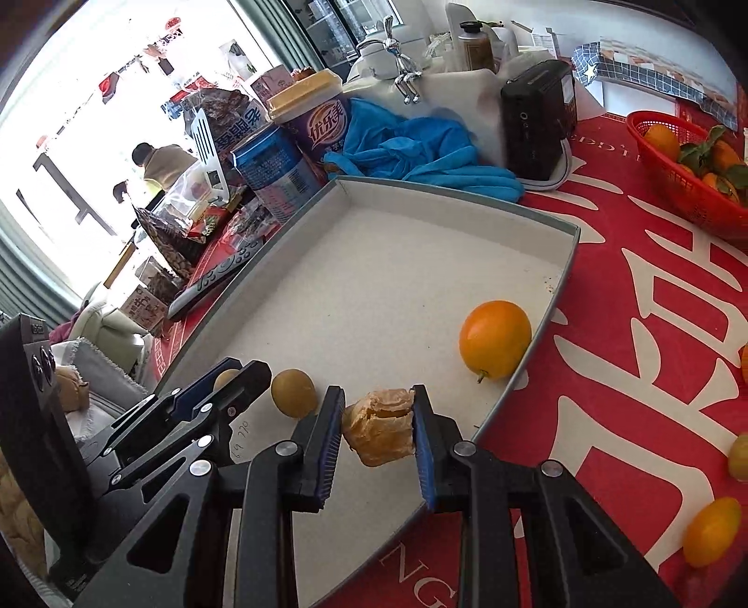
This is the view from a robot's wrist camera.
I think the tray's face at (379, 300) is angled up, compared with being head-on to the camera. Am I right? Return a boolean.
True
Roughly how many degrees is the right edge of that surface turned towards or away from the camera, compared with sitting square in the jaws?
22 deg towards the camera
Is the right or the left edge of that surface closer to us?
The right edge
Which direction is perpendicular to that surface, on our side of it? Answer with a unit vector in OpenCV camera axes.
(-0.38, -0.55, -0.75)
